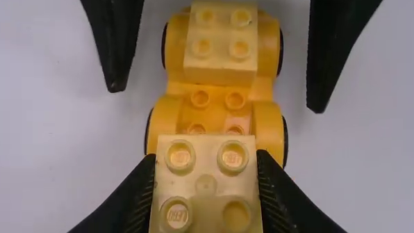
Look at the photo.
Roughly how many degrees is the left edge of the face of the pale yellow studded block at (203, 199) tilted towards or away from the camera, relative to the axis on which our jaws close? 1° away
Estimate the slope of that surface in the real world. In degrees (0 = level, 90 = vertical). 5°
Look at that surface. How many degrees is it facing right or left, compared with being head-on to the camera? 2° left
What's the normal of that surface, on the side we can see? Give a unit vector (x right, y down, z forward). (-0.03, -0.20, -0.98)
